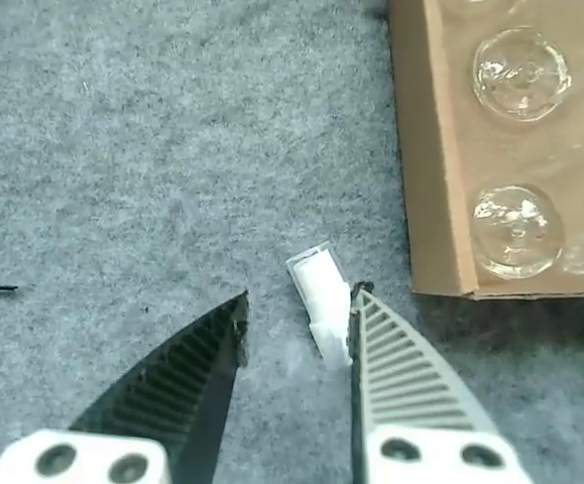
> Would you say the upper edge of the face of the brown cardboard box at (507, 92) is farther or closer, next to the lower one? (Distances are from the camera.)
farther
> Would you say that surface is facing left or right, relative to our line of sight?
right
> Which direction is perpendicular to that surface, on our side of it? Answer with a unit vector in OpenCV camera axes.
(0.07, -0.08, -0.99)
